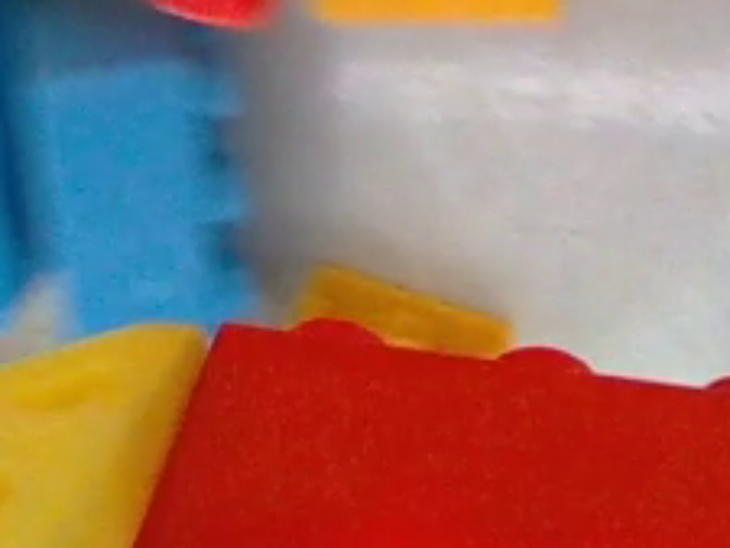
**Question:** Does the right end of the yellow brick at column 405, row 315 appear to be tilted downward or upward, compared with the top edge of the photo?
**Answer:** down

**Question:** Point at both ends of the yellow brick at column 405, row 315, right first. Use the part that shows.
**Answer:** column 507, row 347 and column 304, row 282

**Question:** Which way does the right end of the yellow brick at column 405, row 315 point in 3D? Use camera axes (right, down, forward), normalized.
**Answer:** (0.95, 0.31, -0.03)

